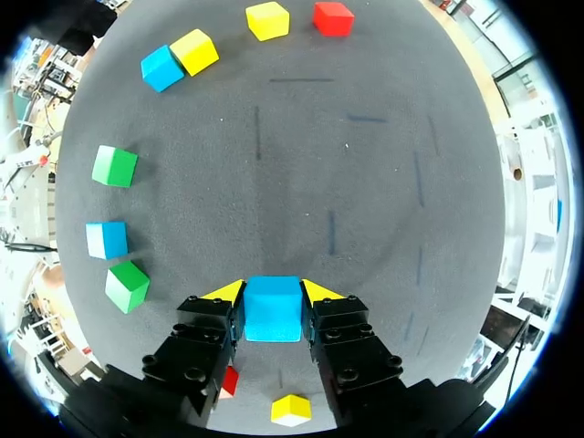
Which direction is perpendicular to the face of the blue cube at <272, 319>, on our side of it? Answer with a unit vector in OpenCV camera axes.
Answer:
[0.03, 0.02, -1.00]
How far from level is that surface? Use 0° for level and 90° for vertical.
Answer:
3°
